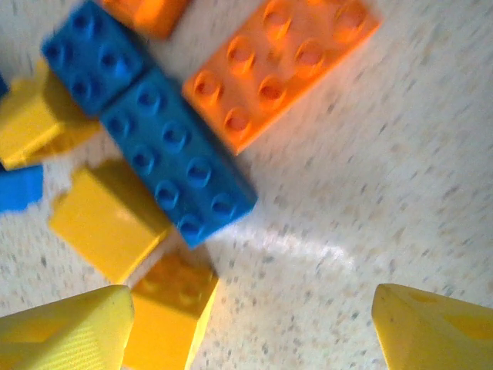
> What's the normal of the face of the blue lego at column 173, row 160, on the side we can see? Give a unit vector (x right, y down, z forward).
x=-0.13, y=0.22, z=-0.97
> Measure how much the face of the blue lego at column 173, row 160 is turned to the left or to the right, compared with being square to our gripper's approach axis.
7 degrees left
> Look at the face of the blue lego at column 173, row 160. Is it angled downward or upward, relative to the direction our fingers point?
up
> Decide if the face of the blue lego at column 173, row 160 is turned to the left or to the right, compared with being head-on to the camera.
left
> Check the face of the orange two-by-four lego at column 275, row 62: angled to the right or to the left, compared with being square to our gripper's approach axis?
left
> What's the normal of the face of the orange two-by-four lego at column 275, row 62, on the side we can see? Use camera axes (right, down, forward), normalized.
x=-0.20, y=0.22, z=-0.95
